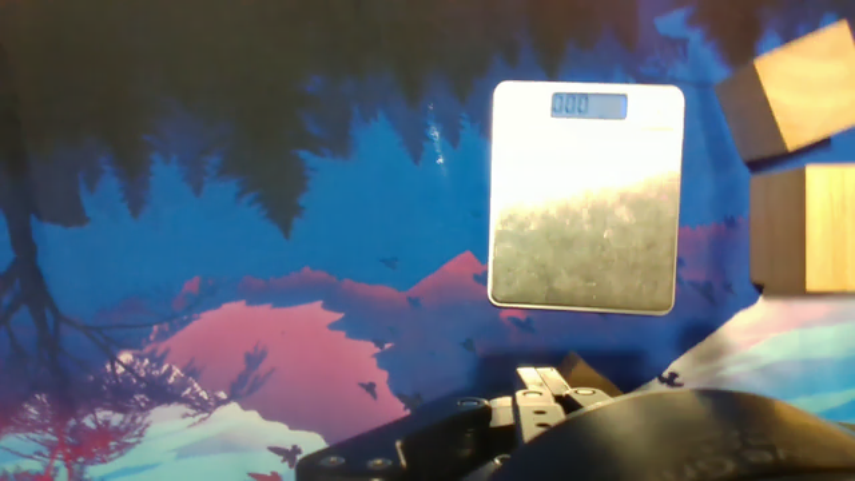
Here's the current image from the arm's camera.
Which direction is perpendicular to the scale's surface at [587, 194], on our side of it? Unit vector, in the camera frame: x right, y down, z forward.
(-0.05, 0.02, -1.00)
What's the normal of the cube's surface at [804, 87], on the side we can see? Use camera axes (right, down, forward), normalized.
(-0.10, 0.05, -0.99)
